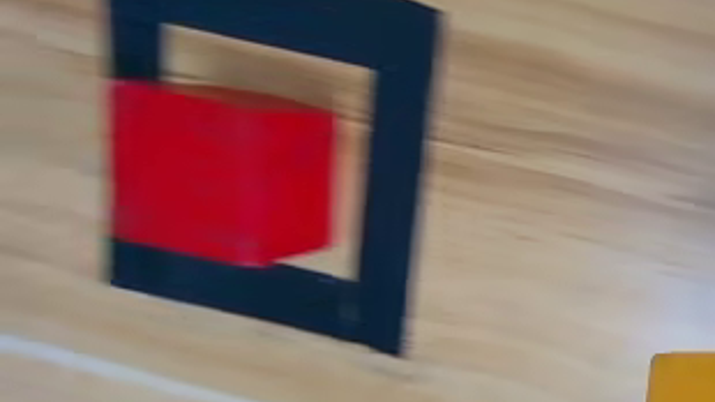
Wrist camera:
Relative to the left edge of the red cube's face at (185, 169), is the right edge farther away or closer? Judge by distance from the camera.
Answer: closer
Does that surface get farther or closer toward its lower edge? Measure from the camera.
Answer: farther
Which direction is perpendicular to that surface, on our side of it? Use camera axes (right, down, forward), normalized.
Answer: [-0.49, 0.16, -0.86]
